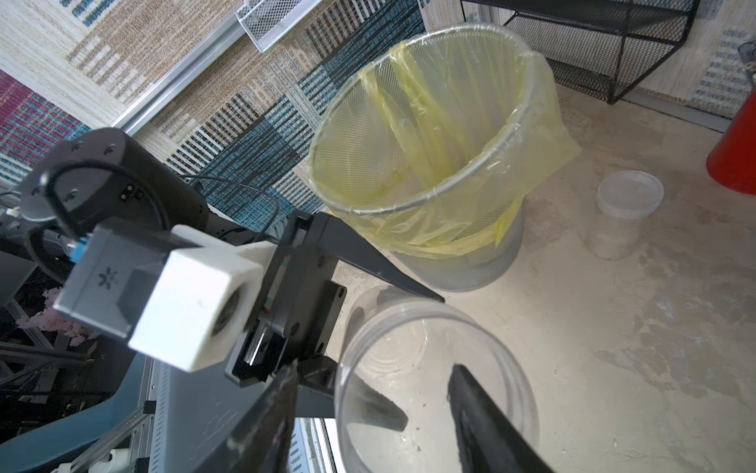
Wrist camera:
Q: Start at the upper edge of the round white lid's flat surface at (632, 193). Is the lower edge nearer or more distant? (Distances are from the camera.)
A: nearer
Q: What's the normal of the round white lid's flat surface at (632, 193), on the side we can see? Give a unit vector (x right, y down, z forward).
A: (-0.46, -0.42, -0.78)
